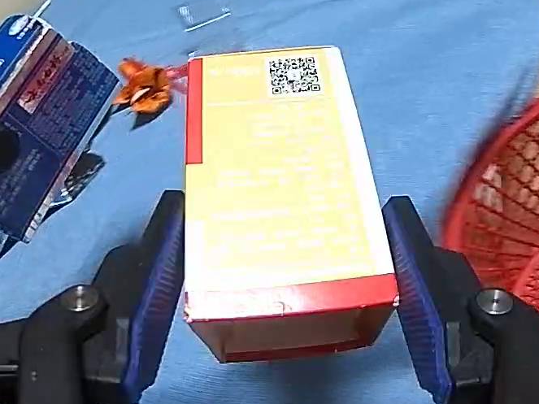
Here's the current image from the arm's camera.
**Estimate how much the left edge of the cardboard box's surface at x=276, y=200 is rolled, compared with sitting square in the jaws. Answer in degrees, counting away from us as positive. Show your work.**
Normal (right, down, forward): (-0.08, -0.45, -0.89)
Line between the fingertips: (1.00, 0.00, -0.02)
Result: 4

